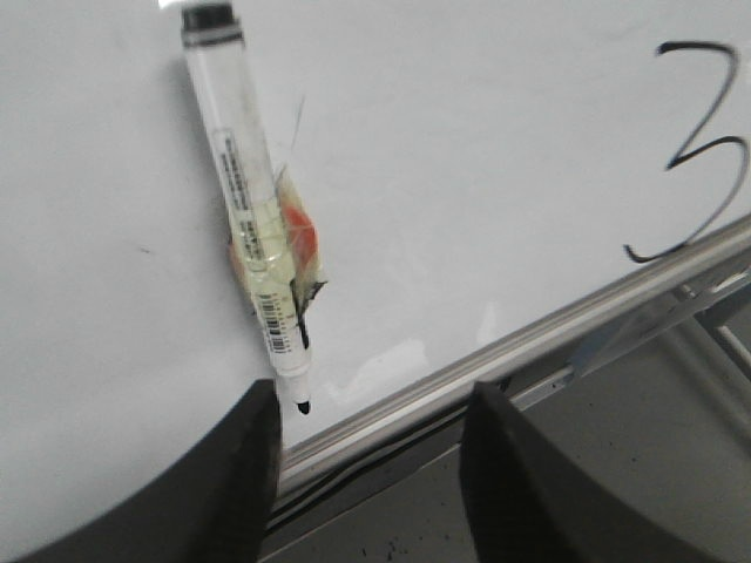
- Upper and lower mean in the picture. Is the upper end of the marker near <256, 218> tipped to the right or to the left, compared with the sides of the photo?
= left
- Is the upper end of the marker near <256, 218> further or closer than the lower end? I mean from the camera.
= closer
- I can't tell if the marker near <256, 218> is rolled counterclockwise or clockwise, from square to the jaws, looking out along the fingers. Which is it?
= CCW
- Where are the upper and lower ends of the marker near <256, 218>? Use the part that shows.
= <203, 4> and <303, 414>
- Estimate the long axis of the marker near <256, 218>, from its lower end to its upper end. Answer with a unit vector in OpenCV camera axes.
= (-0.13, -0.86, -0.49)
